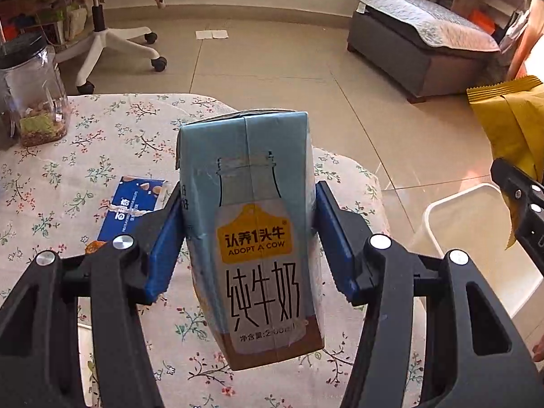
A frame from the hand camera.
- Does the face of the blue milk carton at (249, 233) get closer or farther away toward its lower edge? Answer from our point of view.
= Farther away
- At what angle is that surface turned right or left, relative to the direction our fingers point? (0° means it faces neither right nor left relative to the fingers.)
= 7 degrees right
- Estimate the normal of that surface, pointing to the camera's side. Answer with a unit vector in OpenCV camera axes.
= x=0.20, y=0.20, z=-0.96
